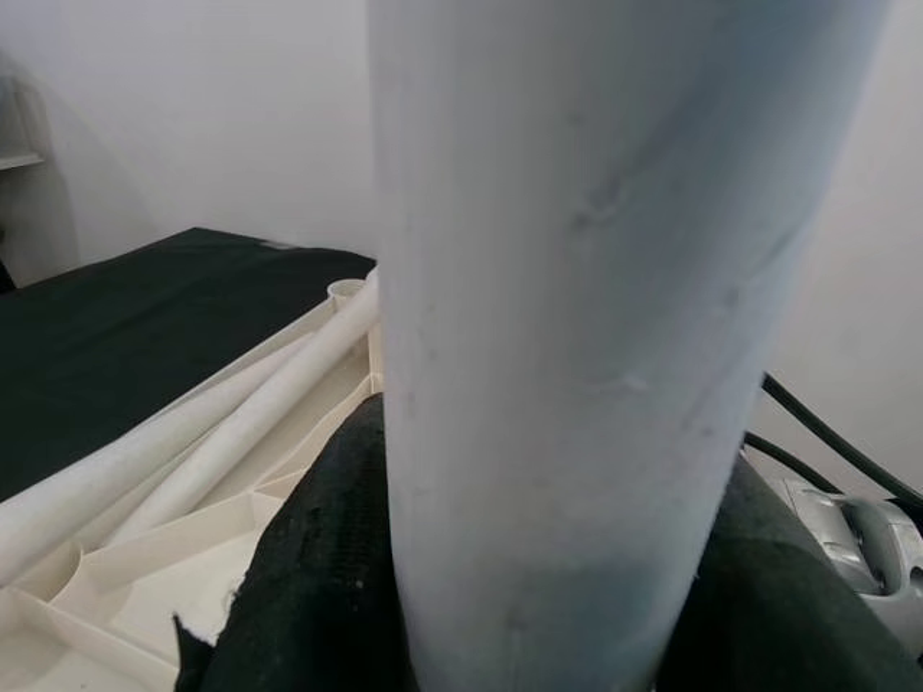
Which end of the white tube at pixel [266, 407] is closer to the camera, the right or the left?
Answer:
The left end
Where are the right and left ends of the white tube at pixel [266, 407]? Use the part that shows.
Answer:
[389, 286] and [120, 551]
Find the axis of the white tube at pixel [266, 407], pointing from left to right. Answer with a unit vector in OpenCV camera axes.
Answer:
x=0.37, y=-0.54, z=0.76
